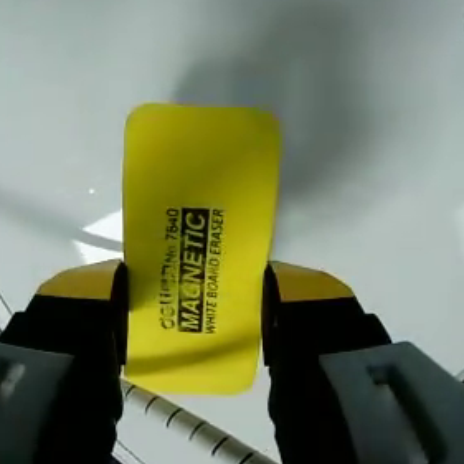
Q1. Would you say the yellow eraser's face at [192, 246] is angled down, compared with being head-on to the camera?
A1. Yes.

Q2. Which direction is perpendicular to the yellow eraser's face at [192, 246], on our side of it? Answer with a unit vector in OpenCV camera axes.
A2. x=0.08, y=0.26, z=-0.96

